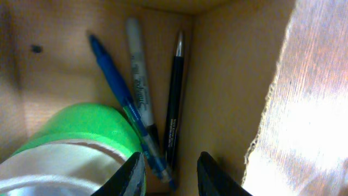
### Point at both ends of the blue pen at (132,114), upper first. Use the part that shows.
(90,35) and (172,190)

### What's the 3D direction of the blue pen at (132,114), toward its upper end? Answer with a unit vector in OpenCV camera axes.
(-0.39, -0.88, -0.27)

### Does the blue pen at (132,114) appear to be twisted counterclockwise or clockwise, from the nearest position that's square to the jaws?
Counterclockwise.

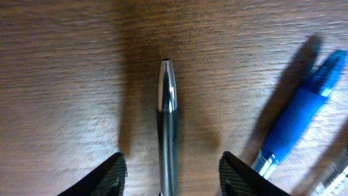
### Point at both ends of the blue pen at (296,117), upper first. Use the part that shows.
(341,50) and (258,173)

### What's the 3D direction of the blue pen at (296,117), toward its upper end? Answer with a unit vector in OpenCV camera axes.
(0.17, -0.85, -0.50)

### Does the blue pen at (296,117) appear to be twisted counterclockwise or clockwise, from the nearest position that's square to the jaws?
Clockwise.

